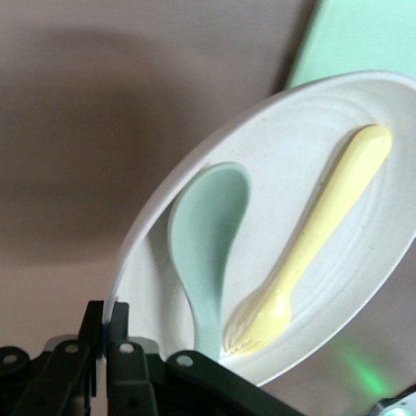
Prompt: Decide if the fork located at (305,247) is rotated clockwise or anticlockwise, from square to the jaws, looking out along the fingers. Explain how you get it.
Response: Ends: lower (237,359); upper (380,125)
Axis, upper to lower (right, down, forward): [-0.40, 0.87, 0.28]
Fingers: [-0.22, -0.10, 0.97]
Result: clockwise

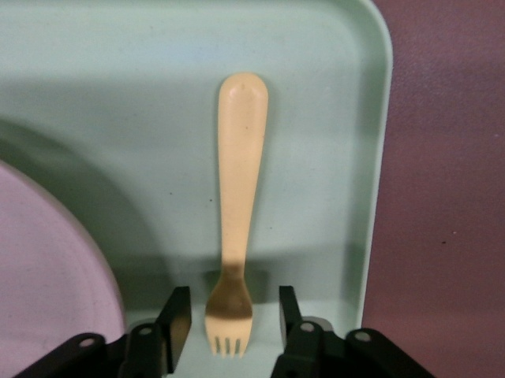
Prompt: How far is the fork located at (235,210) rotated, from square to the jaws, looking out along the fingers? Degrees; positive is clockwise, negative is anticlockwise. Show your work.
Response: Ends: lower (229,357); upper (242,72)
Axis, upper to lower (right, down, forward): [-0.06, 0.96, 0.29]
Fingers: [0.00, -0.11, 0.99]
Result: 4

